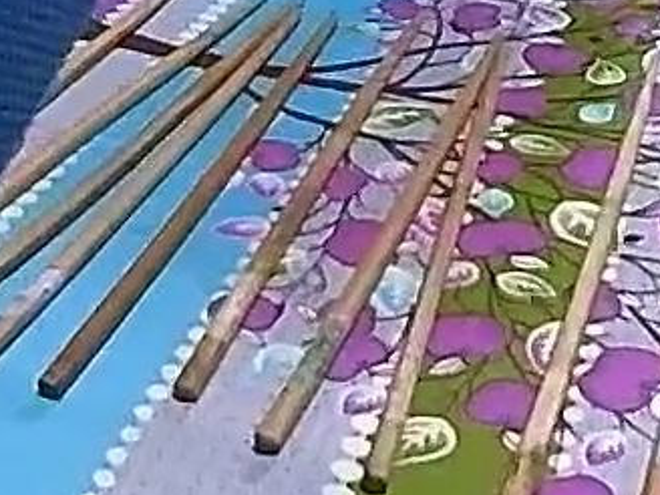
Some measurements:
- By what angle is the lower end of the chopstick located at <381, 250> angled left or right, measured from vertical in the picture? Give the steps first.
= Ends: lower <259, 453>; upper <501, 41>
Result: left by 30°
